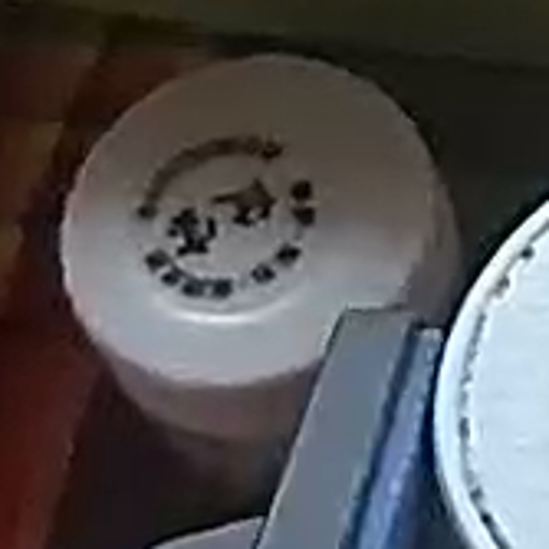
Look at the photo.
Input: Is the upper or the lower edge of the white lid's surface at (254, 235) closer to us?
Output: lower
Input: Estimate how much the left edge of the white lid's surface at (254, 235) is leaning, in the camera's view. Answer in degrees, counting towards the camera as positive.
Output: -18
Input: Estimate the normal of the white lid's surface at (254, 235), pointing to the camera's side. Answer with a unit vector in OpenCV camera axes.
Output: x=-0.26, y=-0.49, z=-0.83
